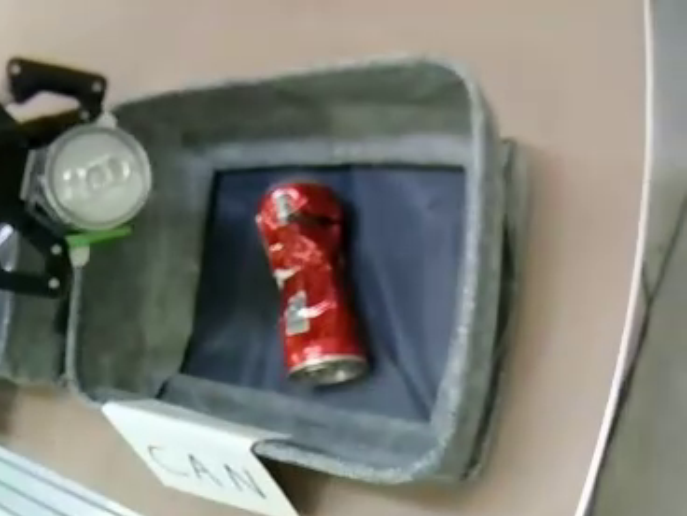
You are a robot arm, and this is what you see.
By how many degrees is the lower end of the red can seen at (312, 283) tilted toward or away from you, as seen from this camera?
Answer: 23 degrees toward
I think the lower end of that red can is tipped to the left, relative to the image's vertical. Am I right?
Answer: No
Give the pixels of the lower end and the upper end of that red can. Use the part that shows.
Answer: (330, 384) and (289, 182)
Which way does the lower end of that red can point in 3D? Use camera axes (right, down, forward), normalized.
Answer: x=0.19, y=0.89, z=-0.41
